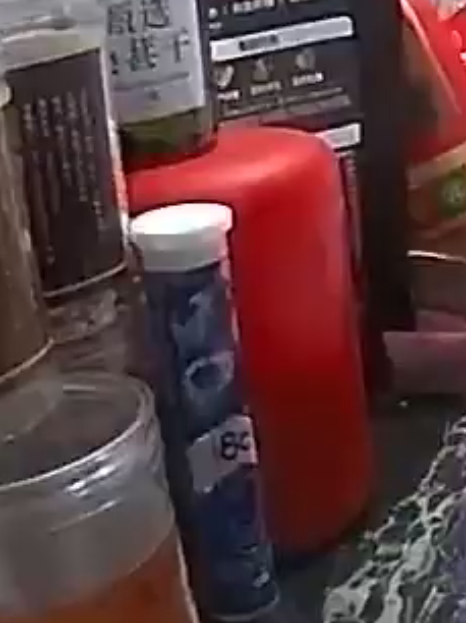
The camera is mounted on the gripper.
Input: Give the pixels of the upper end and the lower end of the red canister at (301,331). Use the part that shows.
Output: (274,117) and (336,546)
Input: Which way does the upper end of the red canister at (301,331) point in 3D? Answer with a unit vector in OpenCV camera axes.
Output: (-0.17, -0.95, -0.27)
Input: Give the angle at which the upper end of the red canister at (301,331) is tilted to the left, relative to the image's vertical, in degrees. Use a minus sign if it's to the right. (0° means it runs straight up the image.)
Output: 8
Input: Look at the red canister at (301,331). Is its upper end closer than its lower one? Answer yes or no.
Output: yes
